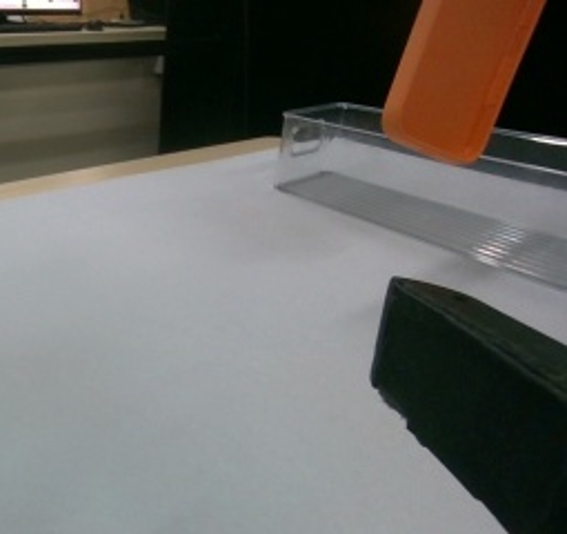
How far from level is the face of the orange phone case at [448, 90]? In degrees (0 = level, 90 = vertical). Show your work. Normal (right, down, forward): [0.58, 0.19, -0.79]
Up: [0.18, -0.87, -0.46]
Result: 72°.
